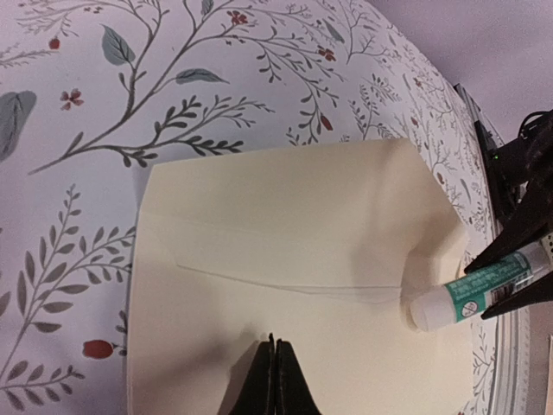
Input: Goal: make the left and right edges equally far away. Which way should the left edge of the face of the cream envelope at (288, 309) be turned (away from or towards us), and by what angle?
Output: Turn it away from us by 32°.
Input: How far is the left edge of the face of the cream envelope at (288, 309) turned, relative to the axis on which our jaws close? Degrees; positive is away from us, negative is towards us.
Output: -30
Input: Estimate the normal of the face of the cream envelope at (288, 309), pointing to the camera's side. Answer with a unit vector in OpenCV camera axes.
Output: [0.50, -0.35, -0.79]
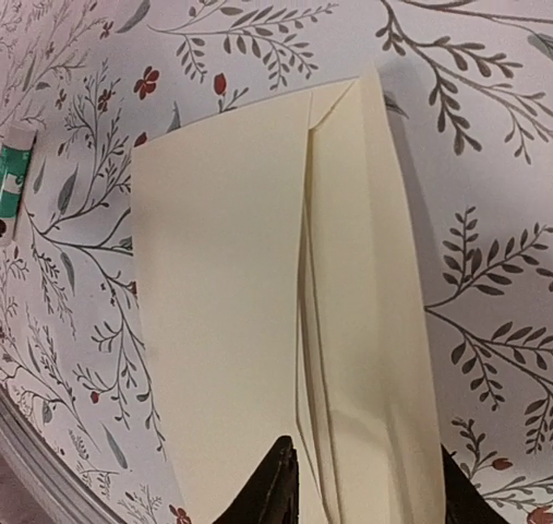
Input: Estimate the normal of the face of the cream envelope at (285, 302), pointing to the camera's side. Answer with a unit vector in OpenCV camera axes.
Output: [-0.50, 0.07, -0.86]
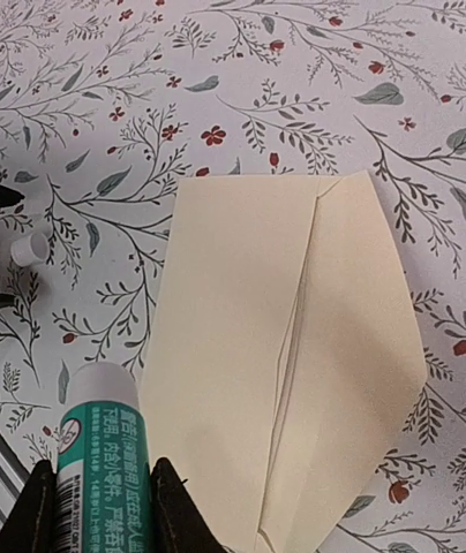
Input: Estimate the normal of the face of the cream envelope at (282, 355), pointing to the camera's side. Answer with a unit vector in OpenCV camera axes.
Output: [-0.25, -0.25, -0.94]
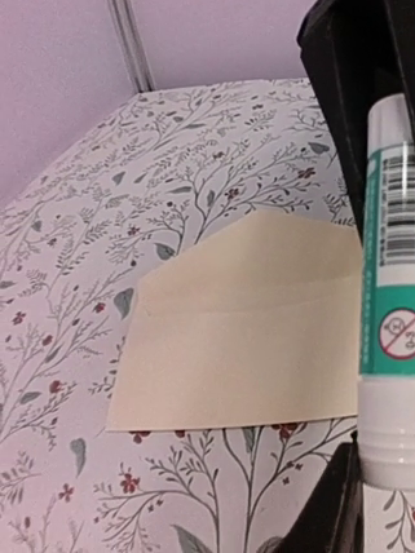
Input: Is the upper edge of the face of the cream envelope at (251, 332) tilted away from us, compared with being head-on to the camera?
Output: Yep.
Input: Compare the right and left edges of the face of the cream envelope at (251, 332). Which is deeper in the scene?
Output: Left.
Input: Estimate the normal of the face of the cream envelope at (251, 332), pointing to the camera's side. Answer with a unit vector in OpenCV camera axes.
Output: [-0.34, -0.71, -0.62]
